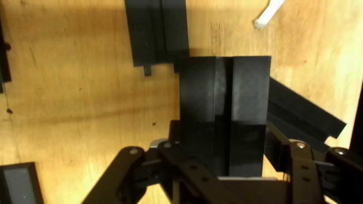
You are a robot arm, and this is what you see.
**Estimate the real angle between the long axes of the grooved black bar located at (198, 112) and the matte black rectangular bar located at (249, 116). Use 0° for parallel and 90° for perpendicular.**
2°

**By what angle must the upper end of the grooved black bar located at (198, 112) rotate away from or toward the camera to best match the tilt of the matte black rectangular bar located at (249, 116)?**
turn it 1° toward the camera

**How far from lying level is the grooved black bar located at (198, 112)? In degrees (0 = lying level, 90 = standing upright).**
4°

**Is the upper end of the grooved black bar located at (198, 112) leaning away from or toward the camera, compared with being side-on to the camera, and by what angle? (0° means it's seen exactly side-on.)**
13° toward

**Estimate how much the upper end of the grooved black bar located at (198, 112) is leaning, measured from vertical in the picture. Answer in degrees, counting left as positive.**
-1

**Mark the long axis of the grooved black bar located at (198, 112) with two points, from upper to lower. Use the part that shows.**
(199, 57) and (197, 169)

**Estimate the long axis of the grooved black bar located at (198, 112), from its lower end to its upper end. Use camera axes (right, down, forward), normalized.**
[0.00, -0.99, -0.16]

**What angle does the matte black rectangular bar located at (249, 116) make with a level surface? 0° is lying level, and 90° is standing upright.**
3°

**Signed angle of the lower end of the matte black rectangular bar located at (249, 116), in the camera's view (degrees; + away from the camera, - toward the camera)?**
14

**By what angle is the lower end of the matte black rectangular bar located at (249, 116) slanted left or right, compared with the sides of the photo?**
6° left

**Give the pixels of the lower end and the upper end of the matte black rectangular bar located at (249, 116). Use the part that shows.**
(243, 178) and (255, 56)

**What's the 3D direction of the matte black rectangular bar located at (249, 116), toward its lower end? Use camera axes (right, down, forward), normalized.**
[-0.04, 0.98, 0.17]

